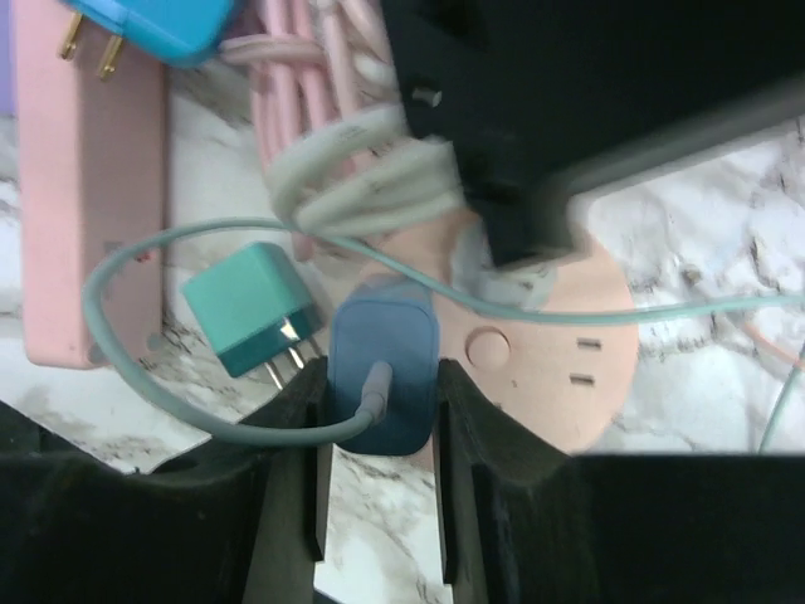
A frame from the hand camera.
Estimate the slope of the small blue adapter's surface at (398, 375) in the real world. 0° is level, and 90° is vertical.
3 deg.
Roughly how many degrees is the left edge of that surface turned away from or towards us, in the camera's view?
Away from us by 2 deg.
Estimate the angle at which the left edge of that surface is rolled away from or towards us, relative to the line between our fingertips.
Away from us by 1 deg.
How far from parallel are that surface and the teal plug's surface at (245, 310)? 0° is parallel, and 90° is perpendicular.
3 deg.
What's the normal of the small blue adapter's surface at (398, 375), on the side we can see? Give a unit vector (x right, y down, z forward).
x=-0.02, y=0.07, z=-1.00
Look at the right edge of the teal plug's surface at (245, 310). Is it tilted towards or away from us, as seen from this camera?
Towards us.
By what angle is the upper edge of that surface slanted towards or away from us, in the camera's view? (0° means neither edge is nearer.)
Towards us by 5 deg.
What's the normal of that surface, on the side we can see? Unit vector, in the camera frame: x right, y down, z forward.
x=-0.07, y=0.07, z=-1.00
